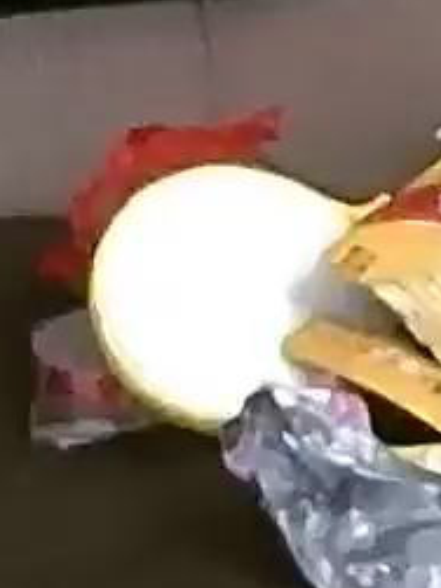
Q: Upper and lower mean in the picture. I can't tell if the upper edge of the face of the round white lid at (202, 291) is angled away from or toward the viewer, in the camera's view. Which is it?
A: away
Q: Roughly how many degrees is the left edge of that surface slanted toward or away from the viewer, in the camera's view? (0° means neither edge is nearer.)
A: 9° toward
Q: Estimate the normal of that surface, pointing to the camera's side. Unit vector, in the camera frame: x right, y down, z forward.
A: (0.14, -0.55, -0.82)
